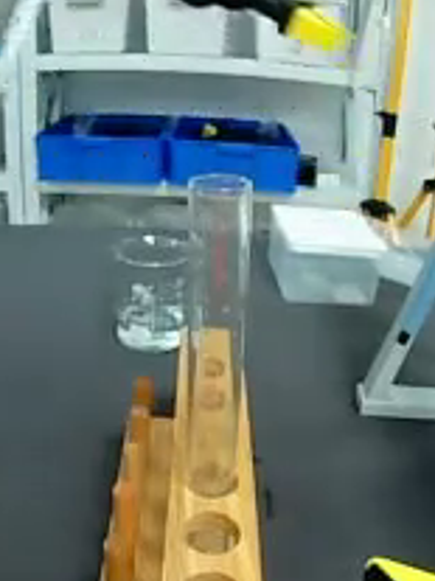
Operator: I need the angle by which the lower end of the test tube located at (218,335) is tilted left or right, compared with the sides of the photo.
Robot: 2 degrees left
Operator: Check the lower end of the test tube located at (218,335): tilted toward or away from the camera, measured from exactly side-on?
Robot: away
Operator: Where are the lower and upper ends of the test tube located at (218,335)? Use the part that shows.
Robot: (210,494) and (222,175)
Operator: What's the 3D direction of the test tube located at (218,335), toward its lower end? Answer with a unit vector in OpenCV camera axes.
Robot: [-0.03, 0.93, 0.36]
